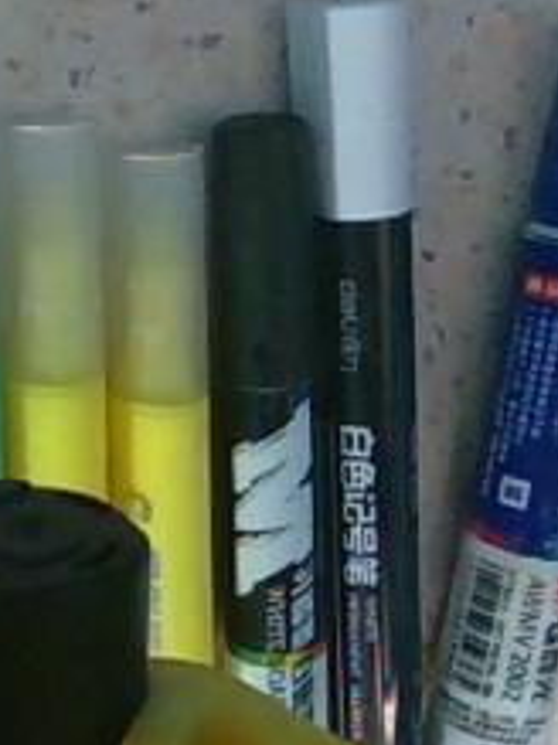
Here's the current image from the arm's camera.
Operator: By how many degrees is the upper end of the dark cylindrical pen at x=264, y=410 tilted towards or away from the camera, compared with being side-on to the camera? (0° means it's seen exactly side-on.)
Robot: 19 degrees towards the camera
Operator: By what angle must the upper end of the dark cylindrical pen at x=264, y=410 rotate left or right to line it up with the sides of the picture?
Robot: Turn it 1 degree right
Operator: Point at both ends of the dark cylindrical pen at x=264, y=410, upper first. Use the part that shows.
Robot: x=260, y=113 and x=268, y=721
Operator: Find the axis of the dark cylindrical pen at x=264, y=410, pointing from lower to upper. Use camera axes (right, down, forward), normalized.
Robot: [0.00, -0.96, -0.28]
